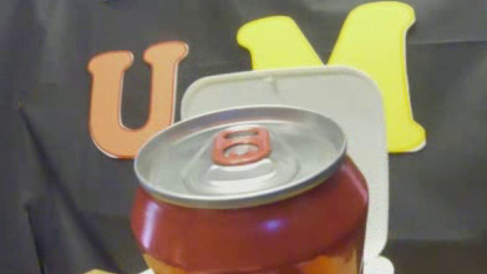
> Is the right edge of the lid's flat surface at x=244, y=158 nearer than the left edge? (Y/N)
Y
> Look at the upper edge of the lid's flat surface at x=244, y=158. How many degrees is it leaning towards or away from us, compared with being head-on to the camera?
54 degrees away
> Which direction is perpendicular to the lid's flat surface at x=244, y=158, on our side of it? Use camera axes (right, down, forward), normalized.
(-0.15, -0.84, -0.53)
